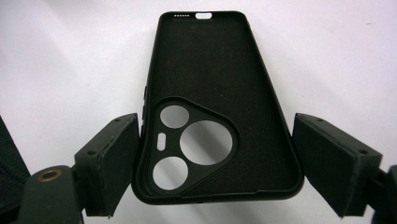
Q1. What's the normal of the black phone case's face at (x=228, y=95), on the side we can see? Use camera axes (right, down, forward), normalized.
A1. (-0.02, -0.59, -0.80)

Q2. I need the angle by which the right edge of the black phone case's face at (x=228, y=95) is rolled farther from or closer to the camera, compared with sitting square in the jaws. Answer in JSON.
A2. {"direction": "closer", "degrees": 2}

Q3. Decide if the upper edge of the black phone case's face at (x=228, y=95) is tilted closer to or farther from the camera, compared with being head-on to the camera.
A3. Farther.

